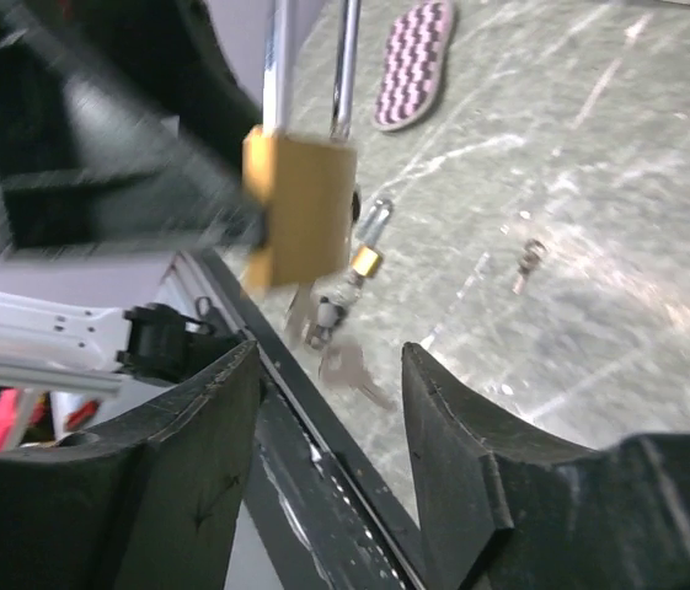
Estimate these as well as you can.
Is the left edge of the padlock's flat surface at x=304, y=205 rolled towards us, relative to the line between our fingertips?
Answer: Yes
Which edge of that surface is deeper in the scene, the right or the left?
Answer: Right
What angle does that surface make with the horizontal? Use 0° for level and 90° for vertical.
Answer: 75°
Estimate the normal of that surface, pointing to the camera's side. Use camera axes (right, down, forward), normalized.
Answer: (0.84, 0.12, -0.53)
